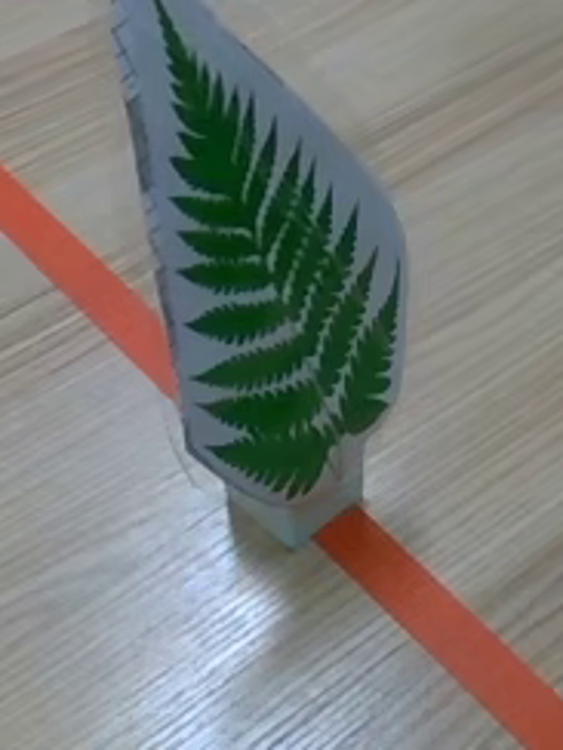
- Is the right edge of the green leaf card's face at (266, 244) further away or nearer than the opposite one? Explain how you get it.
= Normal (right, down, forward): [0.61, 0.25, -0.75]
Result: further away
